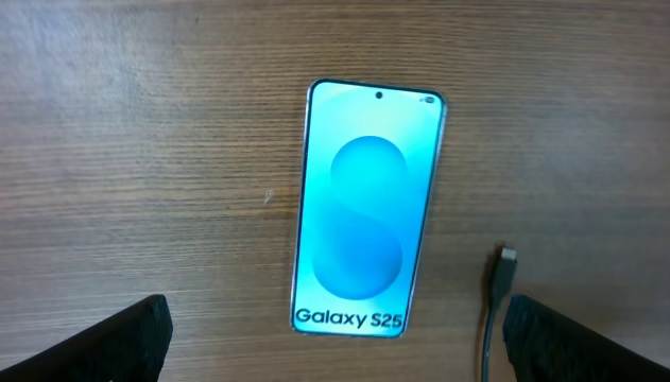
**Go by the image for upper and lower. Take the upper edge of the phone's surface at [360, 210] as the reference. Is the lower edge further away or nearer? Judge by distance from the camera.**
Further away.

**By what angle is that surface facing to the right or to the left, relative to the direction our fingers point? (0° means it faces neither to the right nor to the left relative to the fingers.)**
Right by 3°.

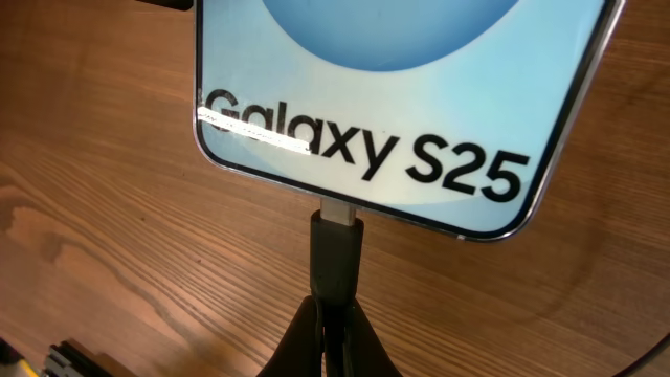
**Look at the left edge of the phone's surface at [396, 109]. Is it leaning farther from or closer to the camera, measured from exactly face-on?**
Farther.

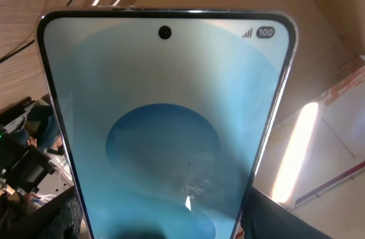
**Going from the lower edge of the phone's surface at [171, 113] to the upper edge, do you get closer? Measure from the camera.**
Yes.

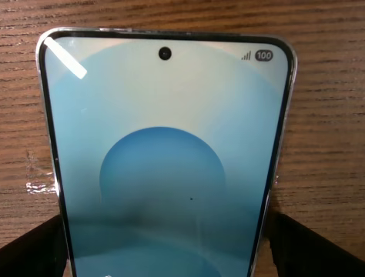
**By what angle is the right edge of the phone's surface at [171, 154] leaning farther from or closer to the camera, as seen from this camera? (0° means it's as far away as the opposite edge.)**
Farther by 1°.

